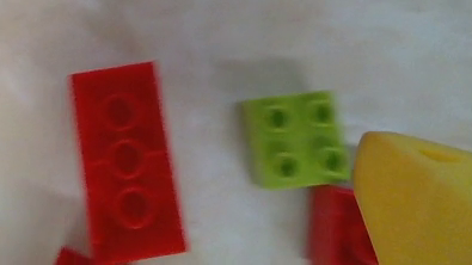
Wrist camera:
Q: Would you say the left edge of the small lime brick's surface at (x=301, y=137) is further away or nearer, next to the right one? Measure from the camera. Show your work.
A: Normal (right, down, forward): (0.20, -0.07, -0.98)
Result: nearer
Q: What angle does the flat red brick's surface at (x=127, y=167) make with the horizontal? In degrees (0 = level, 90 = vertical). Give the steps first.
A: Normal (right, down, forward): (0.27, 0.02, -0.96)
Up: (0.23, 0.02, -0.97)
Result: 2°
